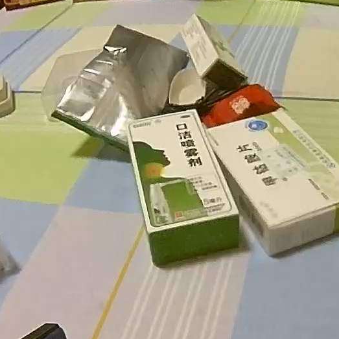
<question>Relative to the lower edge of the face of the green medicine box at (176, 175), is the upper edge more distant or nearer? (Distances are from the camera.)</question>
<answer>More distant</answer>
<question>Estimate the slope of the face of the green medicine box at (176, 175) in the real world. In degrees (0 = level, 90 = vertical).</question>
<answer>4 degrees</answer>
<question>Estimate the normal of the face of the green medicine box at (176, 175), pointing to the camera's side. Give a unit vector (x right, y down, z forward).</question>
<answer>(-0.10, -0.75, -0.66)</answer>
